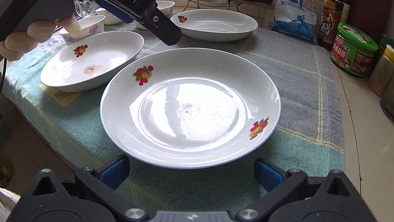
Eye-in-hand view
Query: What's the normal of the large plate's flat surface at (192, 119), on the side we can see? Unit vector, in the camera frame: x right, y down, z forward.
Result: (0.00, -0.72, -0.69)
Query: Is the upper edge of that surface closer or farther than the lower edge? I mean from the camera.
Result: farther
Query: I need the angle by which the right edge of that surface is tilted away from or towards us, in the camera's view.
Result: towards us by 1 degree
